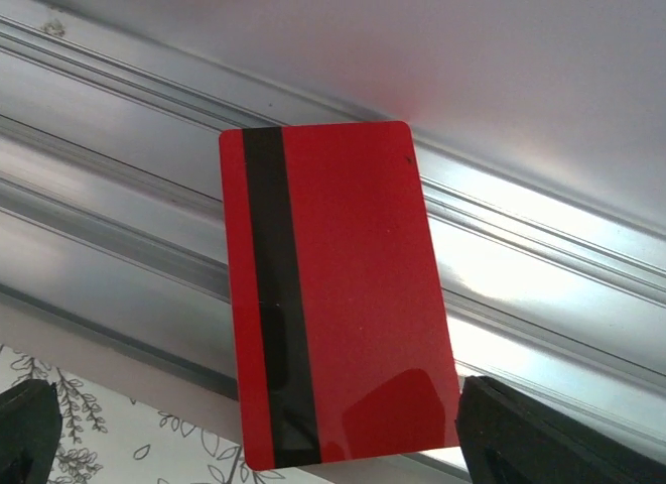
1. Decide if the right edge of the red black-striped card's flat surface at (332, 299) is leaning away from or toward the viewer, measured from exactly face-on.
Away.
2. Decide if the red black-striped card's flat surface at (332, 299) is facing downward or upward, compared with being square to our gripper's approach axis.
Up.
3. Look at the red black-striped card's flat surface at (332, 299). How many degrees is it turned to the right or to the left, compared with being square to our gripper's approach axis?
Right by 6°.
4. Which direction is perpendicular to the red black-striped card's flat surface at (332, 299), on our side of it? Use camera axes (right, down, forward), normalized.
[0.22, -0.24, -0.94]
